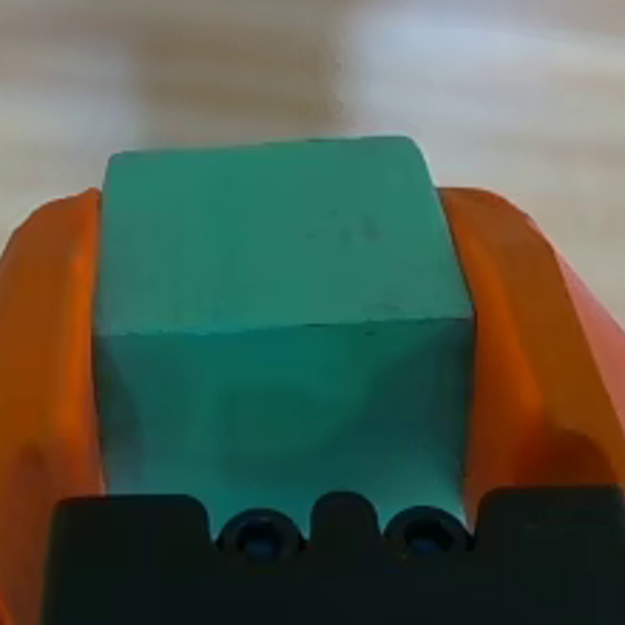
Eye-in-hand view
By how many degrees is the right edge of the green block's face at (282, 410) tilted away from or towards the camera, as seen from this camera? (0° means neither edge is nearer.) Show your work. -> Normal (right, down, forward): (0.08, 0.58, -0.81)
Result: Away by 4 degrees
